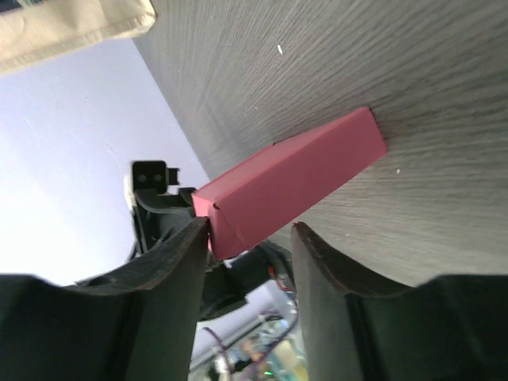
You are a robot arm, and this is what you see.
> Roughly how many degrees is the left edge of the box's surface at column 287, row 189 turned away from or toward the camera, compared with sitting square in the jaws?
Toward by 12°
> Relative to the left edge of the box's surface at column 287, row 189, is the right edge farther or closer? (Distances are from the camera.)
Farther
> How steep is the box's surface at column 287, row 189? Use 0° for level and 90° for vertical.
85°
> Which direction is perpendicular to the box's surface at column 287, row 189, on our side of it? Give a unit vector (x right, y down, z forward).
x=0.21, y=0.08, z=-0.97
